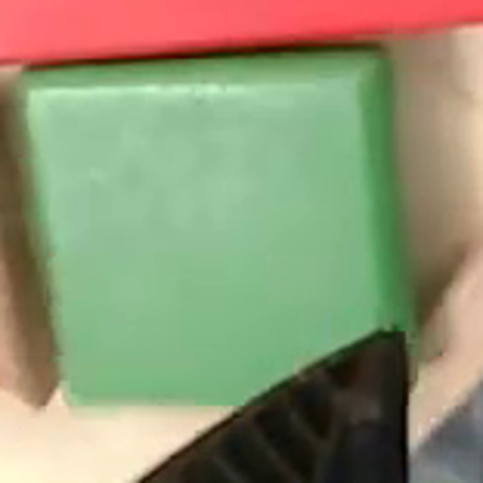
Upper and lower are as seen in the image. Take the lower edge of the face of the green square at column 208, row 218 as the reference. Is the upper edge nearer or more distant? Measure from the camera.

Nearer

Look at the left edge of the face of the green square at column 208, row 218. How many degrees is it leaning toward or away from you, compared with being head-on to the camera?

Away by 14°

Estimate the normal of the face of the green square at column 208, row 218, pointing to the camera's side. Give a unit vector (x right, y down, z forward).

x=-0.20, y=0.44, z=-0.87

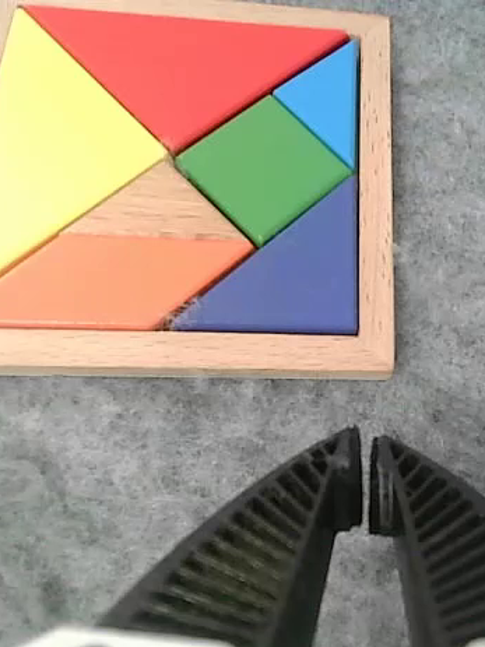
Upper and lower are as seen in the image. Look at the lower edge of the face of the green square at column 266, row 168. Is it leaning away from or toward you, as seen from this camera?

Toward

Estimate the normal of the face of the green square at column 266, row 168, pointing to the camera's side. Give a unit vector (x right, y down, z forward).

x=-0.12, y=-0.33, z=-0.94

